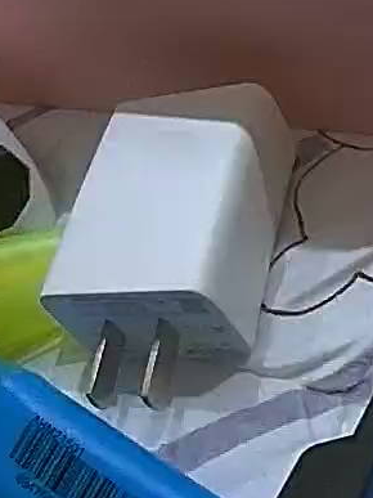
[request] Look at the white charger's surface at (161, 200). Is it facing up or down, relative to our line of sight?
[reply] Up.
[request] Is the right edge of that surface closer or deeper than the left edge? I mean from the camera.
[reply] Closer.
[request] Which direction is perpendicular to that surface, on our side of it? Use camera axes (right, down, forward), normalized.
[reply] (-0.45, -0.58, -0.68)
